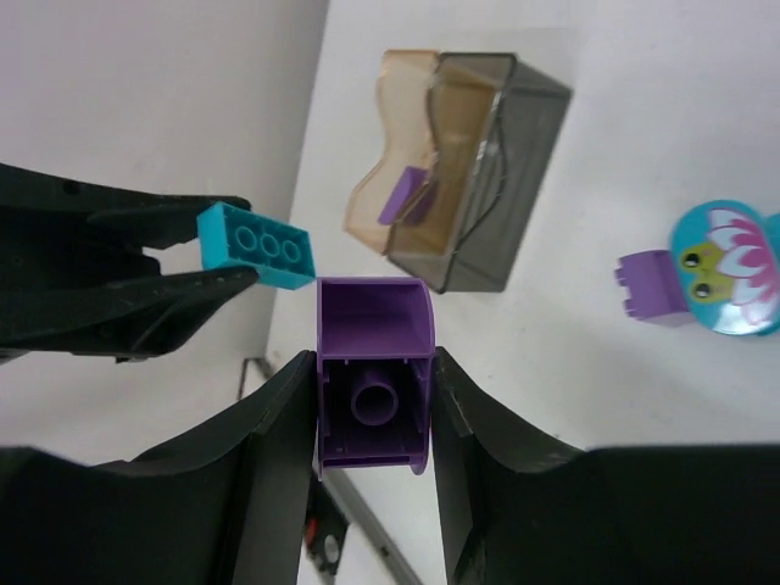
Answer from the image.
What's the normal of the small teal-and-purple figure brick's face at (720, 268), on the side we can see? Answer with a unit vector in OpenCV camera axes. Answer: x=-0.69, y=-0.12, z=-0.71
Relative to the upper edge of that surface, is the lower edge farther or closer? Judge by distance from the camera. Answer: Closer
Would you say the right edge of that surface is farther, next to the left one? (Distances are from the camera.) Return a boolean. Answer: False
